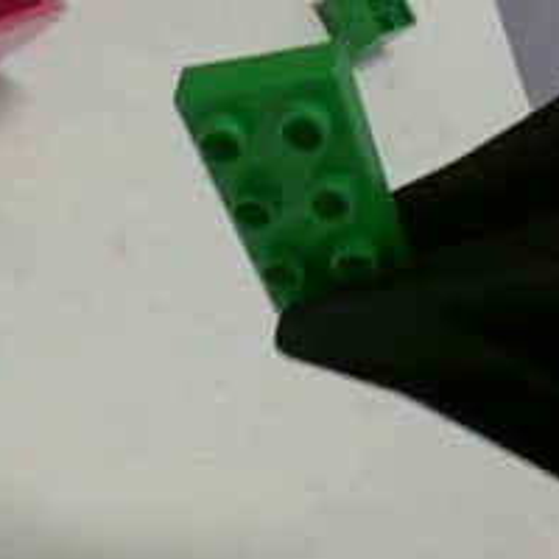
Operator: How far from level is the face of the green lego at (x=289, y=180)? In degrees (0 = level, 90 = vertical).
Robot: 85 degrees
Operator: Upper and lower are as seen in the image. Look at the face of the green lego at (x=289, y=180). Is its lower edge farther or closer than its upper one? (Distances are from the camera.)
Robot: farther
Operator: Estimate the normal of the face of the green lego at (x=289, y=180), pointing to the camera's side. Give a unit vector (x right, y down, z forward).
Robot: (-0.11, 0.63, -0.77)
